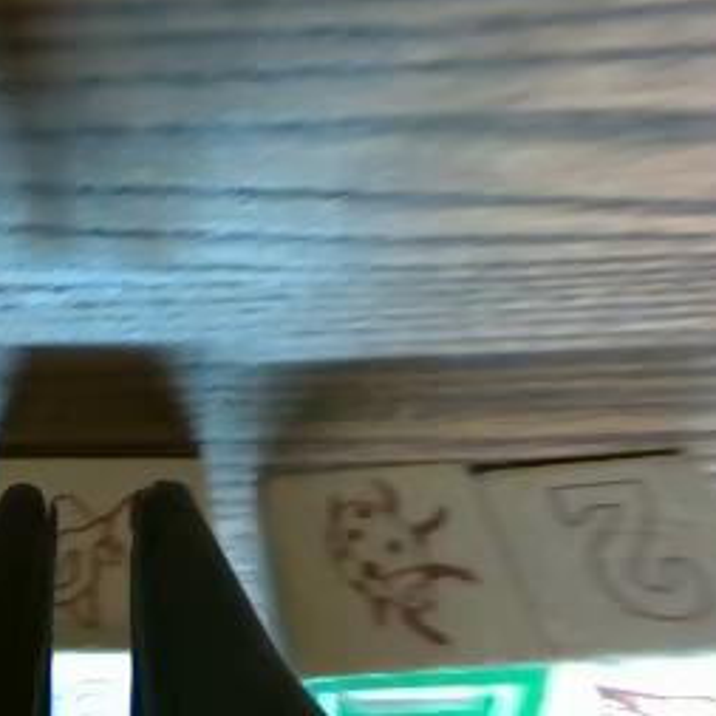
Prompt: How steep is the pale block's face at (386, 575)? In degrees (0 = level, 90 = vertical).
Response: 89°

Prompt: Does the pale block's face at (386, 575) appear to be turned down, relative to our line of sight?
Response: nope

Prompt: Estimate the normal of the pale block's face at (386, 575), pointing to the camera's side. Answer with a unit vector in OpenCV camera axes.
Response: x=0.08, y=-0.75, z=-0.66

